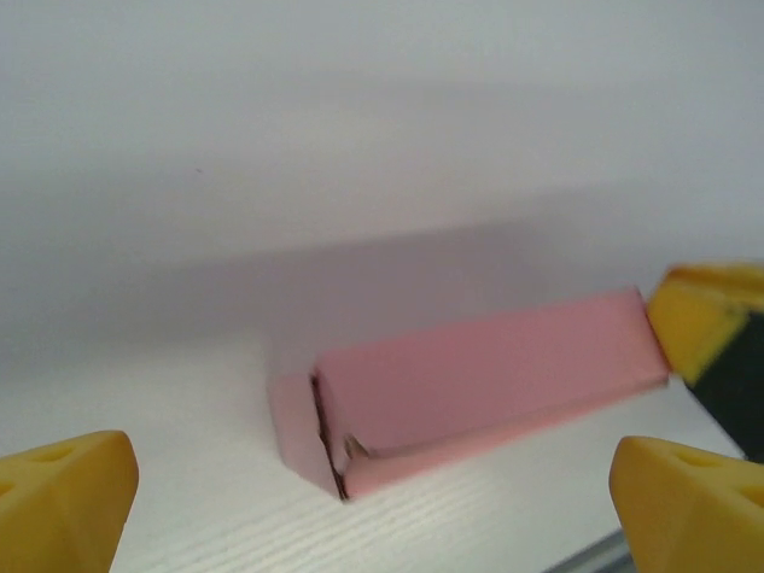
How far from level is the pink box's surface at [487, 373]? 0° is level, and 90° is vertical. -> 19°.
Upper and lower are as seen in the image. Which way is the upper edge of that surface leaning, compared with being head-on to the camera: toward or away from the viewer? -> Away from the viewer.
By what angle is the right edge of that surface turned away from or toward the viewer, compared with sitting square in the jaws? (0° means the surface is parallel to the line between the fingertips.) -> Away from the viewer by 14°.
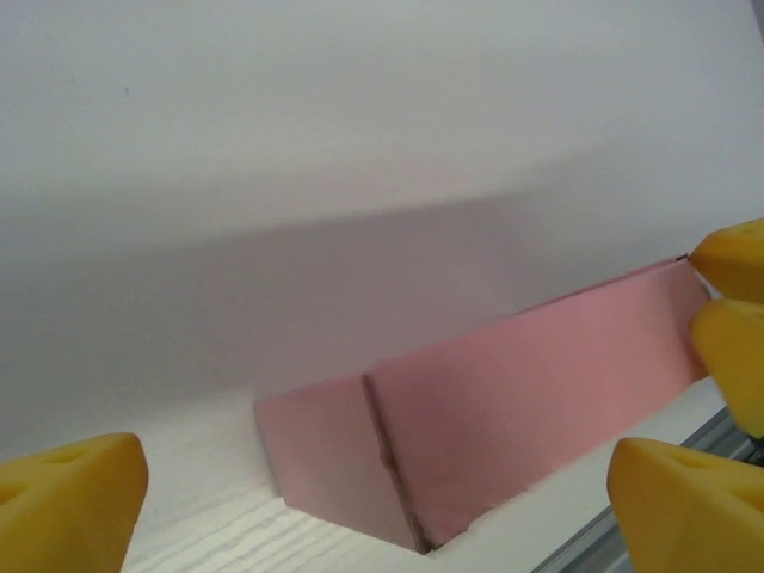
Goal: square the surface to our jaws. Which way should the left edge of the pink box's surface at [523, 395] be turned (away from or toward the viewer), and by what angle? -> Turn it away from the viewer by 28°.
